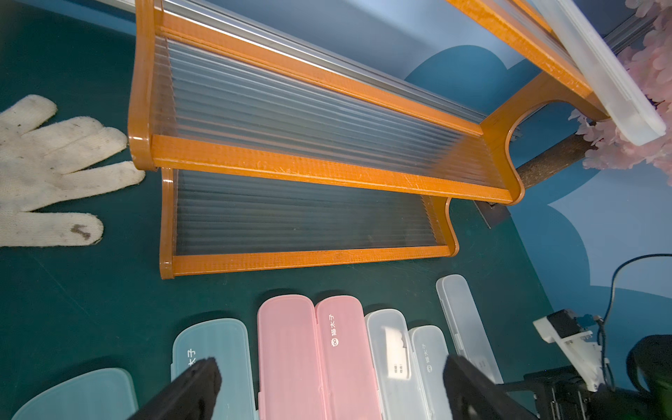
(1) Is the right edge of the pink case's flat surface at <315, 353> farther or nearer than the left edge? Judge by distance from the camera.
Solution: Farther.
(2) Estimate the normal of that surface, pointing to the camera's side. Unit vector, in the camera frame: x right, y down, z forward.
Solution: [0.48, -0.42, -0.77]
